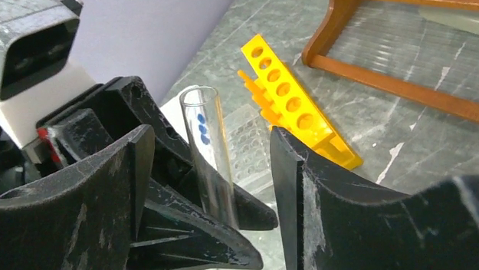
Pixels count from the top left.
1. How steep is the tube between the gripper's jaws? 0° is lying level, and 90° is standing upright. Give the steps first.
Ends: upper [197, 86]; lower [224, 231]
Axis, lower to upper (right, down, forward): x=-0.14, y=-0.91, z=-0.39
Up: x=-0.56, y=-0.40, z=-0.72
Result: 47 degrees
